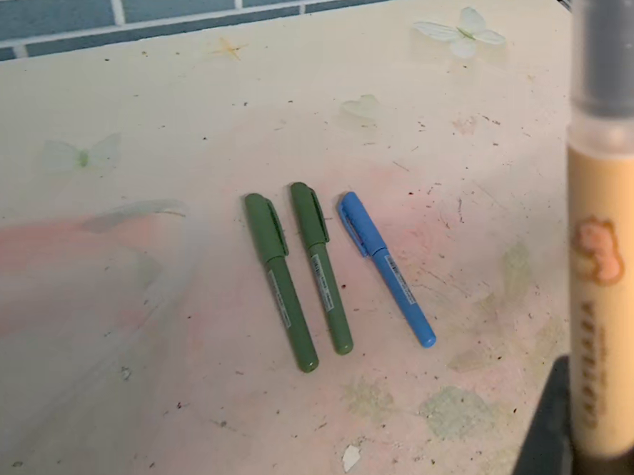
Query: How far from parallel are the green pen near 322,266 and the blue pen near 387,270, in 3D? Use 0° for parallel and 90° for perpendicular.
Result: 12°.
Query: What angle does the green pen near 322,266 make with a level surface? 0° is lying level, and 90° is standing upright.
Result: 1°.
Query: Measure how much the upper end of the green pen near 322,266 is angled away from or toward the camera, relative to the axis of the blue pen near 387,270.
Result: Away by 2°.
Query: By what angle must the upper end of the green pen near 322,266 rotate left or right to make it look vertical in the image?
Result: Turn it right by 14°.
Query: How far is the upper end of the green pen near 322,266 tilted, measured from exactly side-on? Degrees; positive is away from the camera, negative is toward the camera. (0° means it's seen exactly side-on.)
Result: 30
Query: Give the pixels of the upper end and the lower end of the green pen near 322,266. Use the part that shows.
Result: 300,181 and 345,354
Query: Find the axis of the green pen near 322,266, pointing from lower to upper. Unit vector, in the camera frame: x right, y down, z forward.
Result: x=-0.25, y=-0.81, z=0.53
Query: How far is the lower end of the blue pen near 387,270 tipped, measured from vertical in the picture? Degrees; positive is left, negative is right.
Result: -32
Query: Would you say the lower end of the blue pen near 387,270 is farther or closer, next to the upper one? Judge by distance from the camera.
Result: Closer.
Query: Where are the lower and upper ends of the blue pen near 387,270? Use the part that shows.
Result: 433,344 and 341,196
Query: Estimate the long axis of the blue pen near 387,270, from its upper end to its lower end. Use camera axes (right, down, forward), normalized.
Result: x=0.44, y=0.75, z=-0.49
